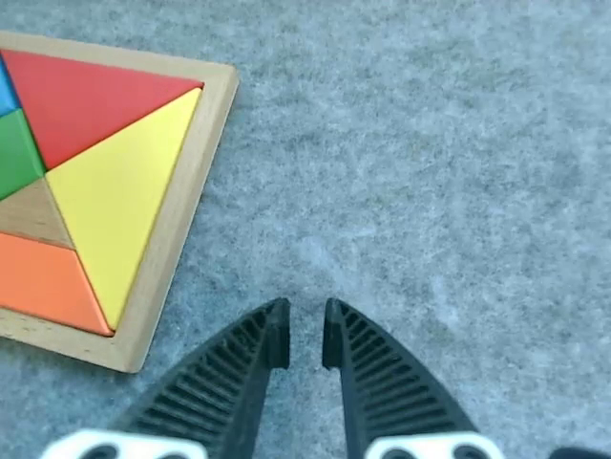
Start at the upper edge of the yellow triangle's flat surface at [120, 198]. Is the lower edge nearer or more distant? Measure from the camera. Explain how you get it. Normal (right, down, forward): x=-0.10, y=-0.29, z=-0.95
Result: nearer
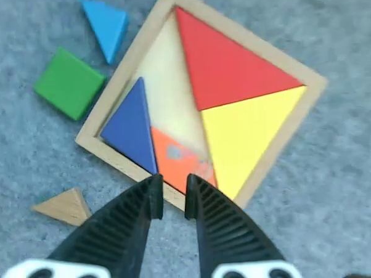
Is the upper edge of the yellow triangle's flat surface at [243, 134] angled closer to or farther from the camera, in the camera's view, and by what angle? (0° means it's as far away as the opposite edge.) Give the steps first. Normal (right, down, forward): x=-0.03, y=0.07, z=-1.00
Result: closer to the camera by 3°
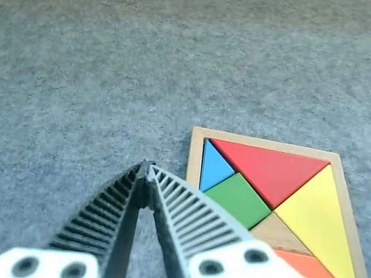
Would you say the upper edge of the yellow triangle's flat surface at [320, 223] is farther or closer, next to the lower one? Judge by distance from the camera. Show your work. Normal (right, down, forward): x=0.18, y=-0.57, z=-0.80
Result: farther
